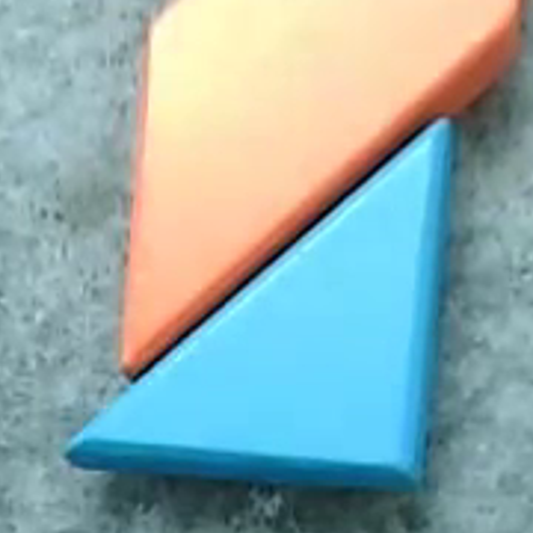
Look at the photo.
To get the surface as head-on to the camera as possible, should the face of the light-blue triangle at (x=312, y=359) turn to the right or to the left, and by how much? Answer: Turn it 7 degrees right.
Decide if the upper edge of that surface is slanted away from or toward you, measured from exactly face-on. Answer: Away.
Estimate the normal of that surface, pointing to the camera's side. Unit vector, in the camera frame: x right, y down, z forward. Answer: x=-0.14, y=-0.38, z=-0.91
